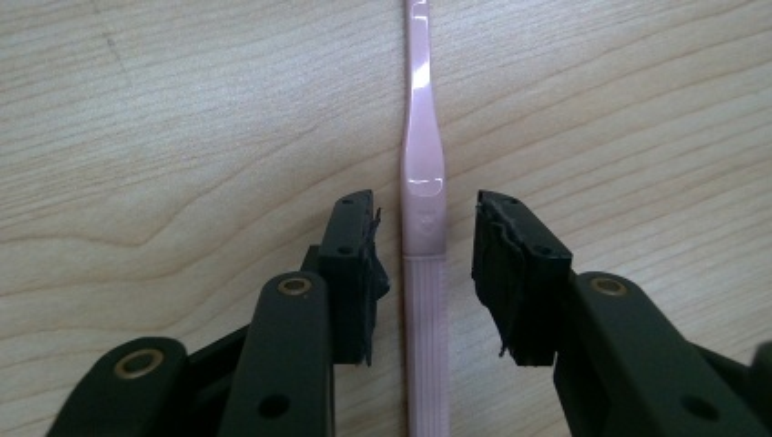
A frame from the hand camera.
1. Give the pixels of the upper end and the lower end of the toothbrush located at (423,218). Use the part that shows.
(418,0) and (428,436)
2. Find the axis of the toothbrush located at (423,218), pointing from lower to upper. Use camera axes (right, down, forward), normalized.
(-0.03, -0.99, -0.12)
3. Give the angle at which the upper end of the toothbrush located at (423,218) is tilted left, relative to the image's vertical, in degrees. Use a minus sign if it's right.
1
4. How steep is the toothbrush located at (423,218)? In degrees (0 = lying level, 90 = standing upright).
2°
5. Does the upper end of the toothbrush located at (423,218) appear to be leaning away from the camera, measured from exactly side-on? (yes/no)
no
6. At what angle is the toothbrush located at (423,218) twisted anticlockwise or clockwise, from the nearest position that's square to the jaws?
2° anticlockwise
